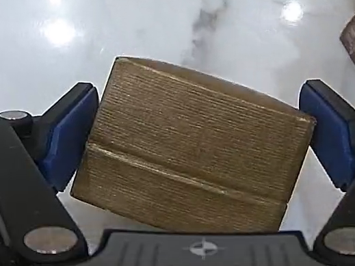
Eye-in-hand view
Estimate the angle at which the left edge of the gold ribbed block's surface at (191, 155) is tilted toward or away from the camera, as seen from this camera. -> 3° away from the camera
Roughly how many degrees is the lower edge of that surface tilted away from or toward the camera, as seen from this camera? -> 4° away from the camera
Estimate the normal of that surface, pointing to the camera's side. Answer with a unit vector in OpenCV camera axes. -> [-0.07, 0.02, -1.00]
